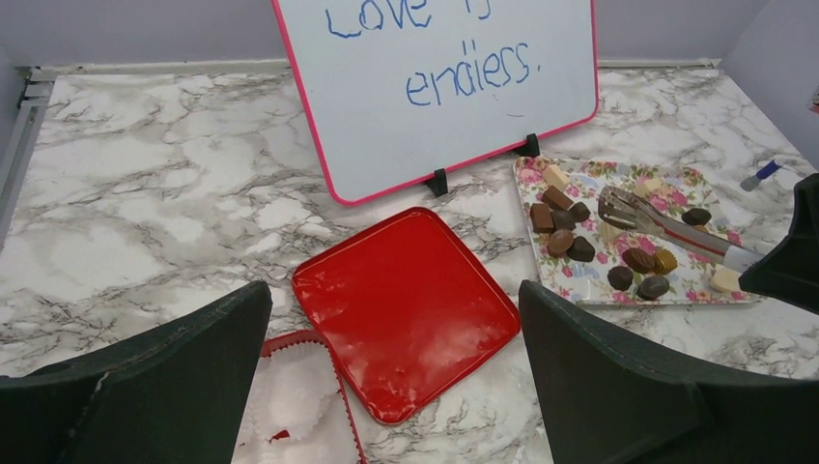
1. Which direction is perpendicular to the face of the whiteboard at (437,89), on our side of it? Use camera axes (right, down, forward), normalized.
x=0.45, y=0.23, z=-0.86
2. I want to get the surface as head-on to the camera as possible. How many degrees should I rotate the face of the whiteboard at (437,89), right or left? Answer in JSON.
{"turn": "left", "degrees": 30}
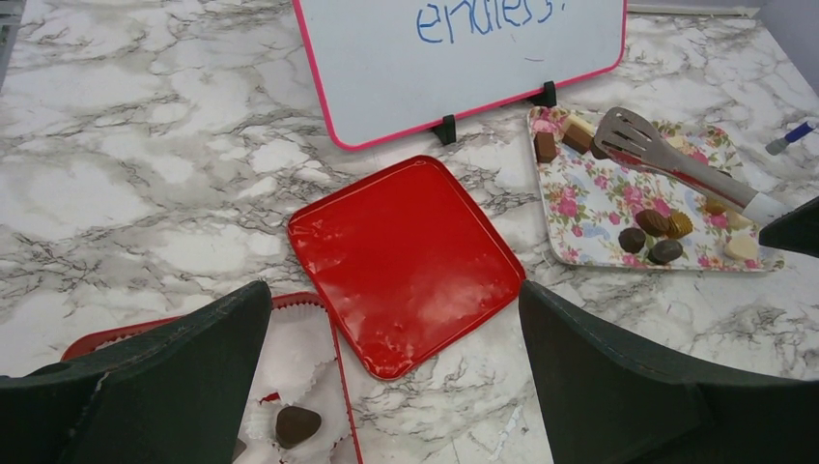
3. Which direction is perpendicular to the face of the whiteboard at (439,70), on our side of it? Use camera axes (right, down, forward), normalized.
x=0.44, y=0.34, z=-0.83
